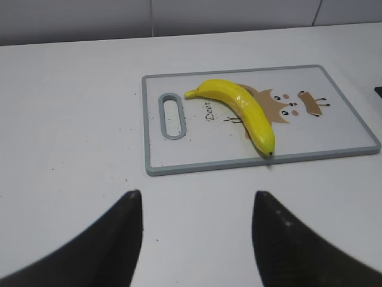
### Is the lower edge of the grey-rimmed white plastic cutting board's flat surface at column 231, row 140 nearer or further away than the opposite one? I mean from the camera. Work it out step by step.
Normal (right, down, forward): [0.02, -0.64, -0.77]
Result: Nearer

